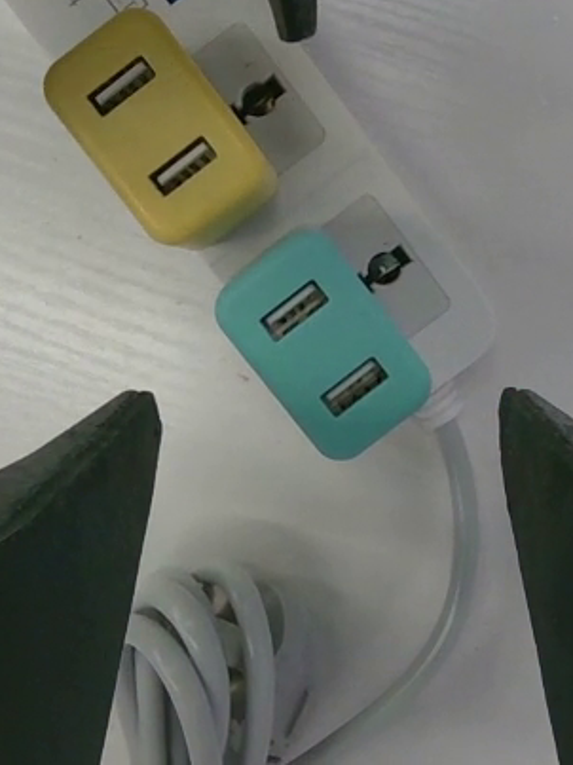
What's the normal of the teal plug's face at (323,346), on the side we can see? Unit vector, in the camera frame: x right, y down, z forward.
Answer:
[-0.01, 0.16, -0.99]
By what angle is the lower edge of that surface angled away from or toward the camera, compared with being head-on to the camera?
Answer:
away from the camera by 7 degrees
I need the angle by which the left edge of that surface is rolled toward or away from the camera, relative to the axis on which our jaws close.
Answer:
toward the camera by 3 degrees
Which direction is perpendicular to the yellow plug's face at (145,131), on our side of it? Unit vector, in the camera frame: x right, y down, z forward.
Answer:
[-0.03, 0.13, -0.99]
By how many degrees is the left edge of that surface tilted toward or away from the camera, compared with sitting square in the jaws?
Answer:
toward the camera by 2 degrees
